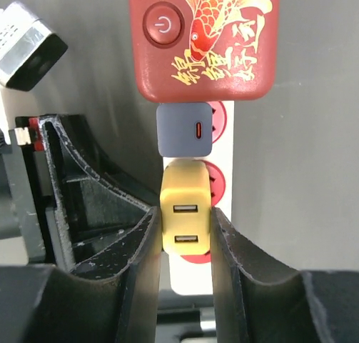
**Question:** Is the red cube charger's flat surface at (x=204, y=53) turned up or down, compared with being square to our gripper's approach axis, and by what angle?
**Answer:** Up by 32 deg.

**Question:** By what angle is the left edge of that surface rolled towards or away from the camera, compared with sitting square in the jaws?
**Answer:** Away from the camera by 3 deg.

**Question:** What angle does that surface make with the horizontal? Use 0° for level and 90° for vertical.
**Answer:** 3 deg.

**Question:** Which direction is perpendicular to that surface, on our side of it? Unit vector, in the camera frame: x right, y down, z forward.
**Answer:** (-0.09, 0.30, -0.95)

